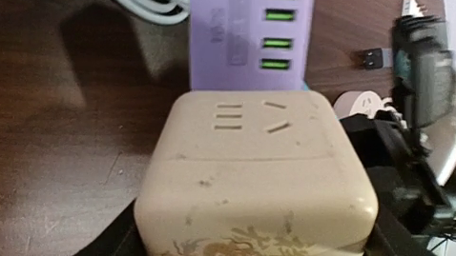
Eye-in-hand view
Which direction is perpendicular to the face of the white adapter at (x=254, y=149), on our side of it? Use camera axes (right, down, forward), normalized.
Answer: x=-0.01, y=-0.87, z=-0.49
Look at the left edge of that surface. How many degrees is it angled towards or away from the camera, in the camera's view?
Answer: 2° towards.
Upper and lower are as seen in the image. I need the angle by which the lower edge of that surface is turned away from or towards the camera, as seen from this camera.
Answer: 57° towards.
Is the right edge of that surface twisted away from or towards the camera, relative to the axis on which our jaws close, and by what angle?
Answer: 1° away.
